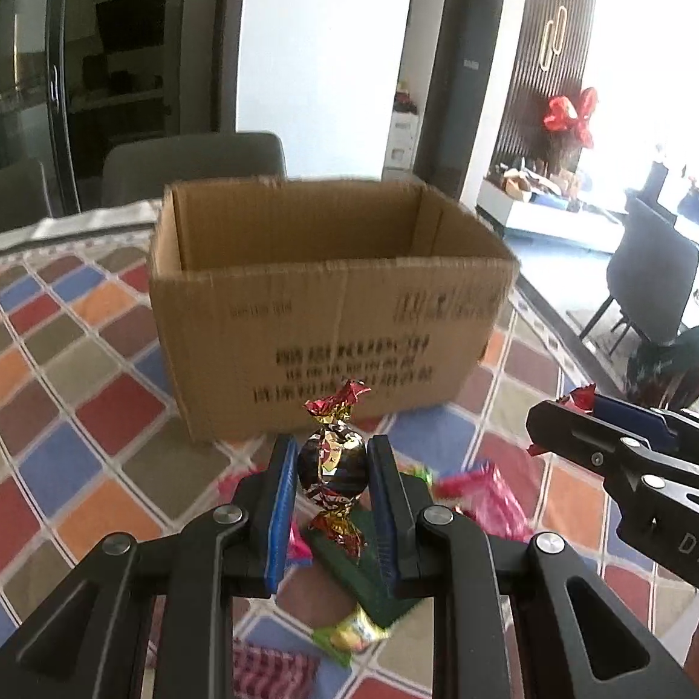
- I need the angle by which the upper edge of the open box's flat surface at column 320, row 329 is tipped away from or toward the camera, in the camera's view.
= Toward the camera by 43°
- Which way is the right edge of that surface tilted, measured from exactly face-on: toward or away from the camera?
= Away from the camera
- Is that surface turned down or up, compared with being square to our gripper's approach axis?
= Down
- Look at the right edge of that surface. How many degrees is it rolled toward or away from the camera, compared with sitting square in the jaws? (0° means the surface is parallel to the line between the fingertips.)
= Away from the camera by 15°
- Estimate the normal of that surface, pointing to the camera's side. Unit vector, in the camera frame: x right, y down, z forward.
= x=0.29, y=0.69, z=-0.66
